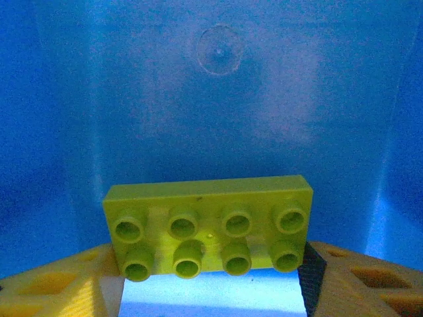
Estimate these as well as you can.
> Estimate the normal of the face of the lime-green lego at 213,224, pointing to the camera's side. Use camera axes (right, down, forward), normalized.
[0.04, 0.37, -0.93]
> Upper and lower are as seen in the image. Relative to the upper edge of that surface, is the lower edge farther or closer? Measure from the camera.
farther
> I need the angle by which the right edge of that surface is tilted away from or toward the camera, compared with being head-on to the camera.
4 degrees away from the camera
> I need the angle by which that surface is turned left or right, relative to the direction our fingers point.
2 degrees right
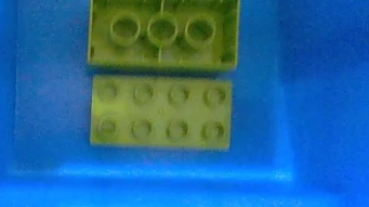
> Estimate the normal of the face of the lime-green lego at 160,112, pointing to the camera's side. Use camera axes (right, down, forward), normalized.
[0.21, -0.09, -0.97]
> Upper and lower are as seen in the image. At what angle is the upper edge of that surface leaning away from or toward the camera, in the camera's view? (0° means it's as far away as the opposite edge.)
4 degrees away from the camera
